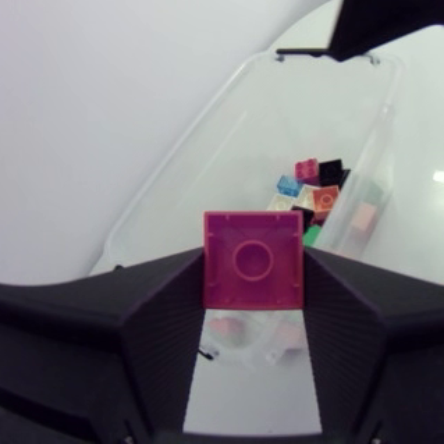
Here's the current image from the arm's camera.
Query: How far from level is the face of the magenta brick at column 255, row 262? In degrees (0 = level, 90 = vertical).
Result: 31 degrees
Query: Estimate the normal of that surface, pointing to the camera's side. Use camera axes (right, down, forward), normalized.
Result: x=-0.15, y=-0.13, z=-0.98
